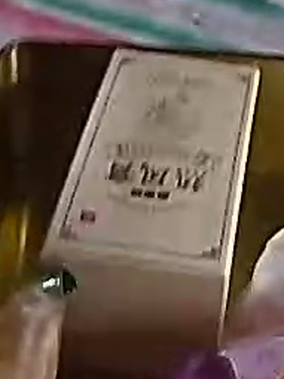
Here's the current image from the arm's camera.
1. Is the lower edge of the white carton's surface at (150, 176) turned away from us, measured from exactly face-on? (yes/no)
no
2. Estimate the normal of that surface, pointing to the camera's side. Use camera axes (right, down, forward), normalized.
[0.01, -0.74, -0.67]
